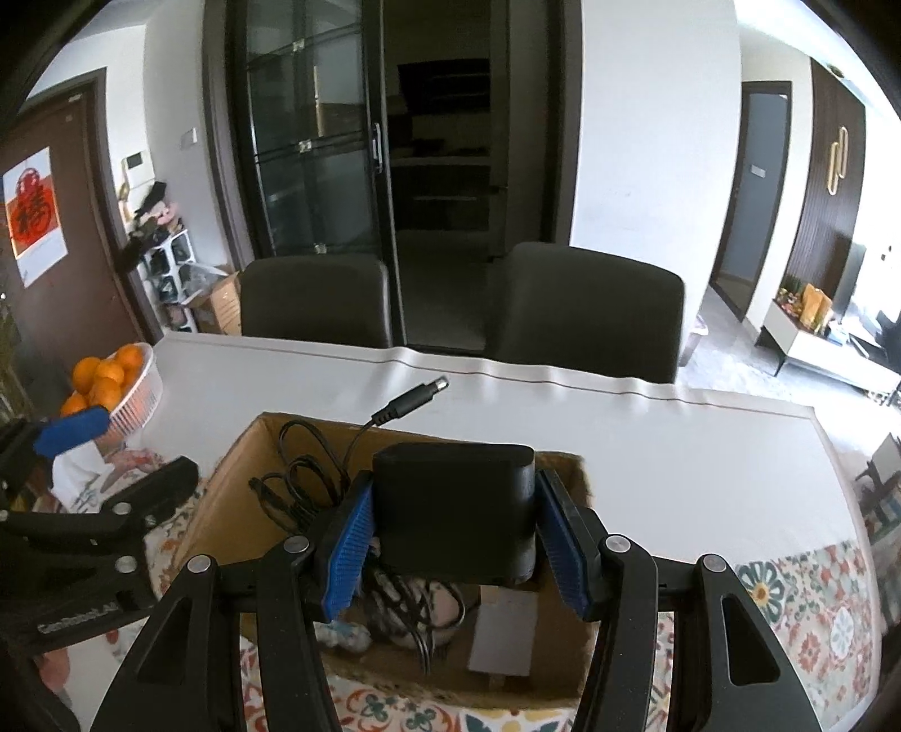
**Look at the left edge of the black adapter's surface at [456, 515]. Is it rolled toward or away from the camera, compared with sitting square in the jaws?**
Away from the camera.

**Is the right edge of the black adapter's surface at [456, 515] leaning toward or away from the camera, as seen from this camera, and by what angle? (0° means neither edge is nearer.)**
11° toward the camera.

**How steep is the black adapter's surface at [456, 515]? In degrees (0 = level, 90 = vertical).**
48°.

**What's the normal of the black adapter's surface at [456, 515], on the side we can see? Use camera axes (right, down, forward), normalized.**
(-0.19, -0.04, -0.98)

